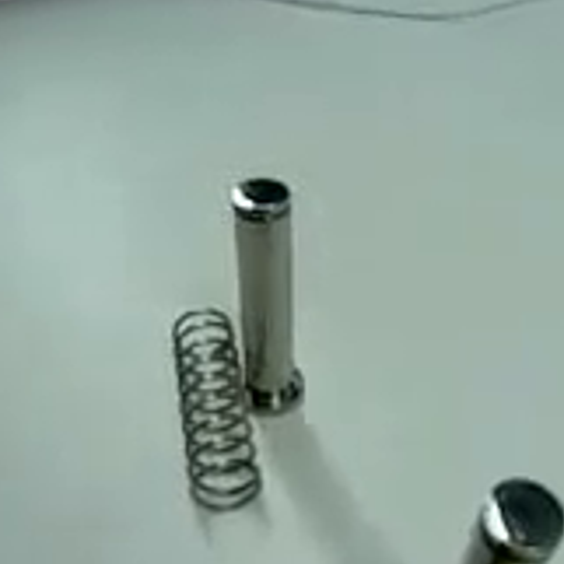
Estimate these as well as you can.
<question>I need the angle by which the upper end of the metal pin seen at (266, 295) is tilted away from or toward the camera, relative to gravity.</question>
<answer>toward by 1 deg</answer>
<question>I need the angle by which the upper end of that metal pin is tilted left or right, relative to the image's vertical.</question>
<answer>left by 4 deg</answer>
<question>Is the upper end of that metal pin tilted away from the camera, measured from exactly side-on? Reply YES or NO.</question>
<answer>NO</answer>
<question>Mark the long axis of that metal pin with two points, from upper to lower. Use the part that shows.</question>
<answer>(259, 179) and (273, 412)</answer>
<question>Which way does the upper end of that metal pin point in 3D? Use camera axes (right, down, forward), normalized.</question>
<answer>[-0.03, -0.77, -0.64]</answer>
